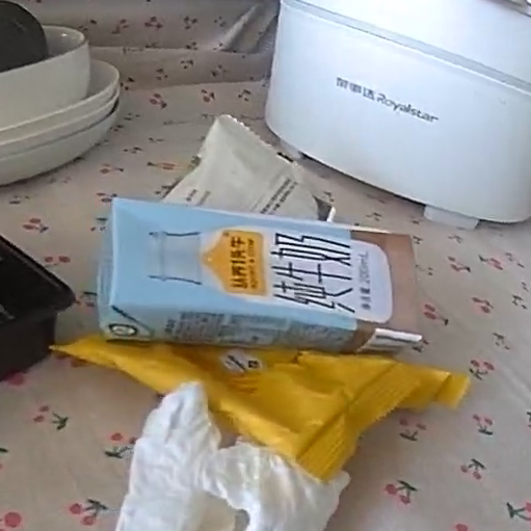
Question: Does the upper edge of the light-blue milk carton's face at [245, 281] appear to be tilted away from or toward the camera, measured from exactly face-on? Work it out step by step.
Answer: Normal (right, down, forward): (0.31, -0.46, -0.83)
Result: Away from the camera.

